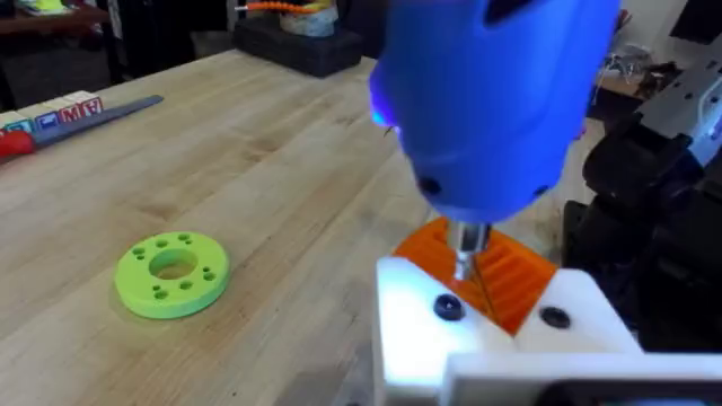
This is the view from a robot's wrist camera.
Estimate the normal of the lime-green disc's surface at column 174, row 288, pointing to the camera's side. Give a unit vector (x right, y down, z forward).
(0.14, -0.80, -0.58)
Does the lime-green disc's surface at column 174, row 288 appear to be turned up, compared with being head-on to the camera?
yes
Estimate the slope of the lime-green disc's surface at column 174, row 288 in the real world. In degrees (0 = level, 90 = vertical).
1°
